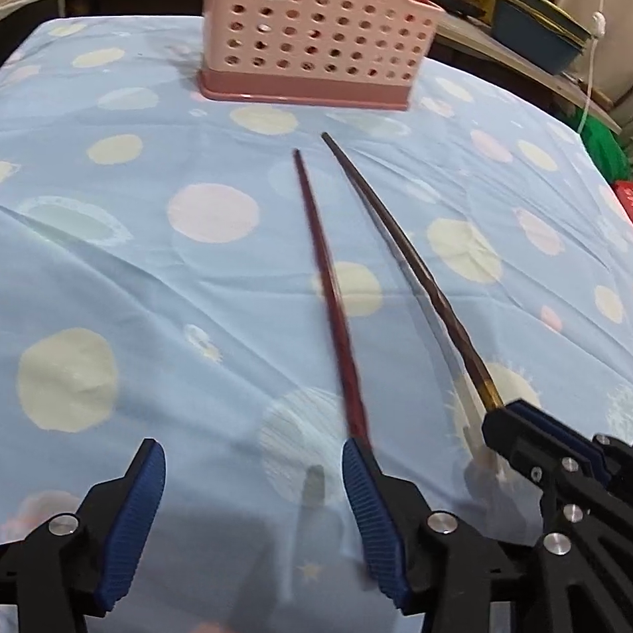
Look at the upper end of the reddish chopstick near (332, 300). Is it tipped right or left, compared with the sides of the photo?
left
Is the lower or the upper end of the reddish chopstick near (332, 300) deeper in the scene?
upper
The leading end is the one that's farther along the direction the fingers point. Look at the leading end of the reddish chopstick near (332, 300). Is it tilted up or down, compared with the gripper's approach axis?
up
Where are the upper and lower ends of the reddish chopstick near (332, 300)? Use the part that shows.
(295, 150) and (361, 453)
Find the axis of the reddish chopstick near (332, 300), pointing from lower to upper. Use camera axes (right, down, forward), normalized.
(-0.16, -0.84, 0.51)
